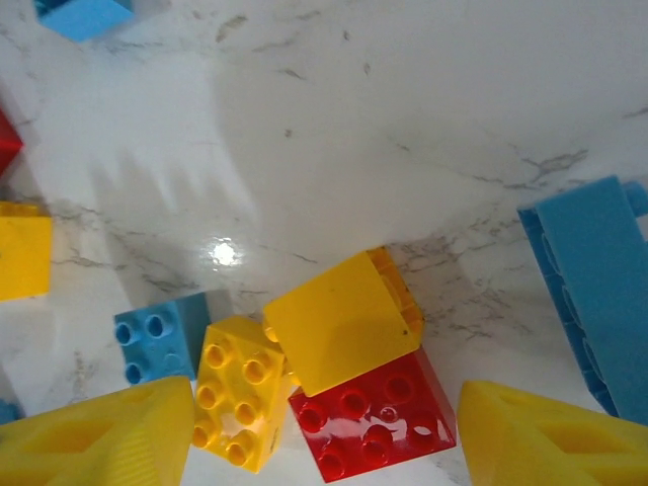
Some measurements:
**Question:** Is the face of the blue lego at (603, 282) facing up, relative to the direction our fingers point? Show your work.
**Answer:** Normal (right, down, forward): [-0.32, 0.05, -0.95]
Fingers: [0.01, -0.41, 0.91]
Result: Yep

